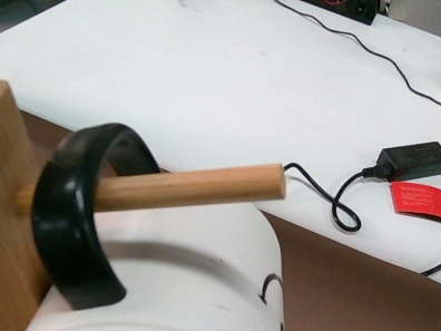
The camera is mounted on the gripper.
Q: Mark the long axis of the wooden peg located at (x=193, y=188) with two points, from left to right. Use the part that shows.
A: (x=94, y=195) and (x=284, y=182)
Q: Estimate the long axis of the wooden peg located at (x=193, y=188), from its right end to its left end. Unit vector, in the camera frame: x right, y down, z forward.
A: [-0.93, 0.08, 0.37]
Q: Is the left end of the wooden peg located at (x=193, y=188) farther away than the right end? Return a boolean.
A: true
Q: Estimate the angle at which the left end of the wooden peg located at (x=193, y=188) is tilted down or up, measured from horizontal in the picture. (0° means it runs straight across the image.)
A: down by 4°
